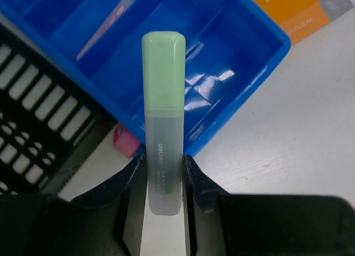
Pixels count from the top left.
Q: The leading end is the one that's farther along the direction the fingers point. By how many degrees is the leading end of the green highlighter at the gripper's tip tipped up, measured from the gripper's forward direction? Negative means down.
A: 58
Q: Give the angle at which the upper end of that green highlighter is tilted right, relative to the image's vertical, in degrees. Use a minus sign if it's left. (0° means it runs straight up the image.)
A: 0
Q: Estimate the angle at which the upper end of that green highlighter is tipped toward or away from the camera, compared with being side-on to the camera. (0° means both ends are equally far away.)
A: 19 degrees toward the camera.
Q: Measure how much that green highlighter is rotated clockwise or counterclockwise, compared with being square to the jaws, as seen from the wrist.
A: 1 degree clockwise.
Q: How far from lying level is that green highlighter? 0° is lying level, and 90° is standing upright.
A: 18 degrees.
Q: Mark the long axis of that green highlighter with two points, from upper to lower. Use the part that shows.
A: (163,31) and (164,215)
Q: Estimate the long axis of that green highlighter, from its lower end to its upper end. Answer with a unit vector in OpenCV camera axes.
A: x=0.01, y=-0.96, z=-0.29
